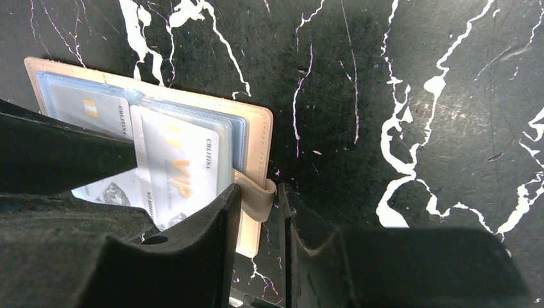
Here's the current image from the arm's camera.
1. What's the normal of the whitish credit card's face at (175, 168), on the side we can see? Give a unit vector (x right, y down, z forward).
x=-0.33, y=0.41, z=-0.85
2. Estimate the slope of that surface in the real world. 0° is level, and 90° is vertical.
2°
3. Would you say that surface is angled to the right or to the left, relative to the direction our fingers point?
left
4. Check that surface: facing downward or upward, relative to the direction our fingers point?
up
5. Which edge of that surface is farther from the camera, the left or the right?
left
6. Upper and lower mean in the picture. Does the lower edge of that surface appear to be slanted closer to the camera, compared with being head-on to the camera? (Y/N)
N
